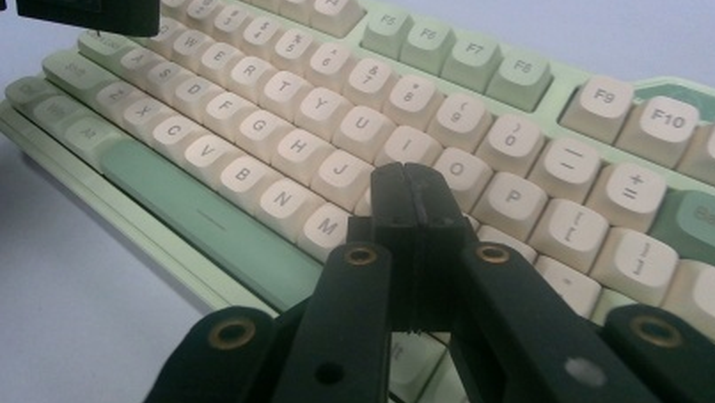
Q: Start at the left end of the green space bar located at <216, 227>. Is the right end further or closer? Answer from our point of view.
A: closer
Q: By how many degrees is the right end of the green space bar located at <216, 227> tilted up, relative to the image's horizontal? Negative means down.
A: -35
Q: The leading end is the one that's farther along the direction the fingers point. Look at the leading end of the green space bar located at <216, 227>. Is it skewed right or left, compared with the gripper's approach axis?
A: left
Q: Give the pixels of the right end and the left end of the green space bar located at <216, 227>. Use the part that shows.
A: <311, 293> and <107, 151>
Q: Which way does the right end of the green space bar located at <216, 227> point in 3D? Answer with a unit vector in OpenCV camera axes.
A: x=0.81, y=0.45, z=-0.38
